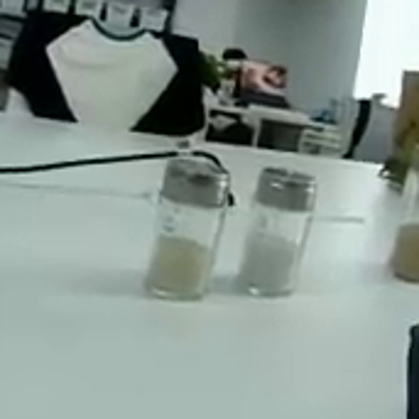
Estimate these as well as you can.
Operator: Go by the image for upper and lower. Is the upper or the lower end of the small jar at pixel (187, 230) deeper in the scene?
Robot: The lower end
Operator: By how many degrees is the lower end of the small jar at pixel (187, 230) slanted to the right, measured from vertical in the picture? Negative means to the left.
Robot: -11
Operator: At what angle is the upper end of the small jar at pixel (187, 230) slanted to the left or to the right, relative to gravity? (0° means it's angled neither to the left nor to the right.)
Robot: 0 degrees
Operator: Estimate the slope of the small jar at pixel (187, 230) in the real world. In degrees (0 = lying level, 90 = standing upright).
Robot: 88 degrees
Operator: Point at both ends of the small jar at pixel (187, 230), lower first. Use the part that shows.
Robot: (173, 300) and (200, 159)
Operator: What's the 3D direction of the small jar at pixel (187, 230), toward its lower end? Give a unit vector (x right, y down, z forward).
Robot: [-0.19, 0.96, 0.21]
